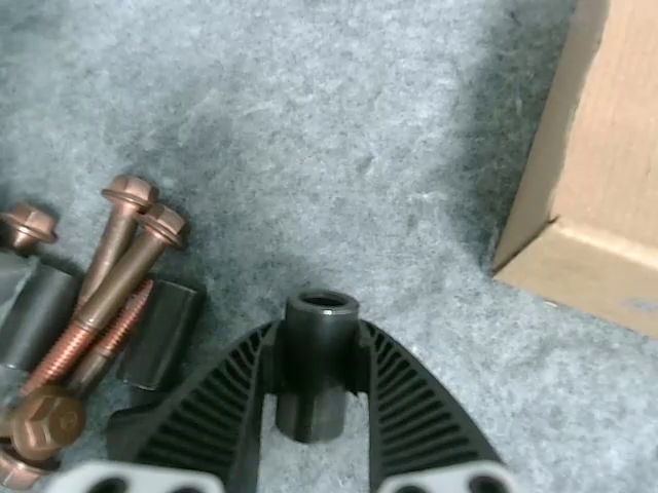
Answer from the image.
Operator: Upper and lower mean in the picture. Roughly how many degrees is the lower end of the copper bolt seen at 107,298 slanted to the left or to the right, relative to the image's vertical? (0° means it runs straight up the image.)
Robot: 38 degrees to the left
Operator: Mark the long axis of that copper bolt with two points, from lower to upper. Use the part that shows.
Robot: 30,398 and 175,212
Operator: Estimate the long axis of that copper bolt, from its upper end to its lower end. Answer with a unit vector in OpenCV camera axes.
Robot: (-0.54, 0.81, -0.23)
